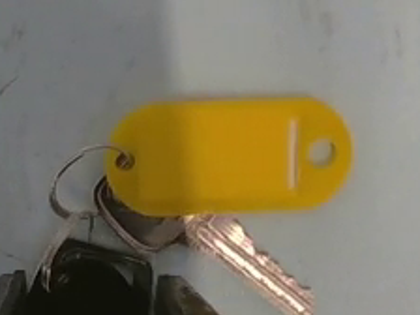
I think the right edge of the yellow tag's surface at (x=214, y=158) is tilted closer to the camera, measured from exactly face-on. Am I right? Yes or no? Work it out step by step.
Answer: Normal (right, down, forward): x=0.23, y=0.10, z=-0.97
Result: no
